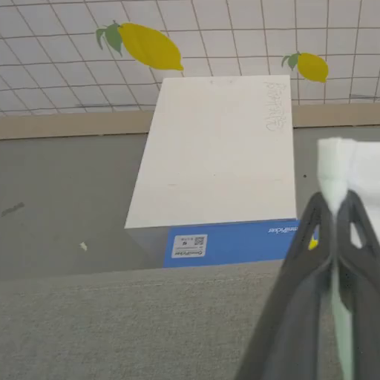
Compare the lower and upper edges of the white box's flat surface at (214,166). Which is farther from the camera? upper
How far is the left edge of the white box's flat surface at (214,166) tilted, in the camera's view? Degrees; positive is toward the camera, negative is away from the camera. -15
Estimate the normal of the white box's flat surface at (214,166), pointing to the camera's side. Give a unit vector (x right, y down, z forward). [-0.26, -0.54, -0.80]
